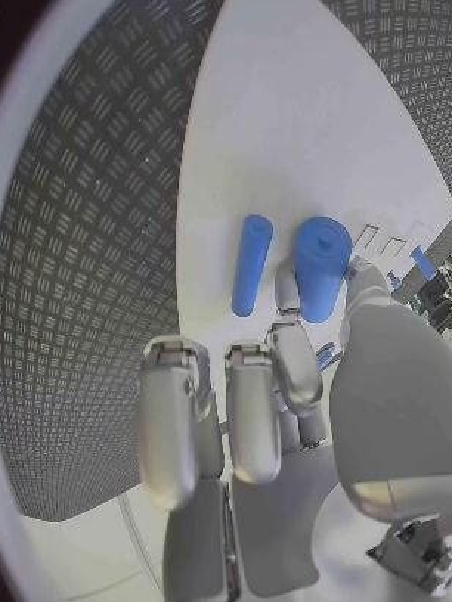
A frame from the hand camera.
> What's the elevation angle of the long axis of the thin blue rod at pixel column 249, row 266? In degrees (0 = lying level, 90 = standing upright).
0 degrees.
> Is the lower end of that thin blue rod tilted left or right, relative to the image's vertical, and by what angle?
13 degrees left.
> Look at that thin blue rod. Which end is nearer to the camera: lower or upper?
The upper end.
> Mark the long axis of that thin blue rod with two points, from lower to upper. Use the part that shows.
column 239, row 316 and column 262, row 216
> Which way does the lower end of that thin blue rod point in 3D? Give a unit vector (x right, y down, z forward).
[-0.11, 0.69, 0.72]
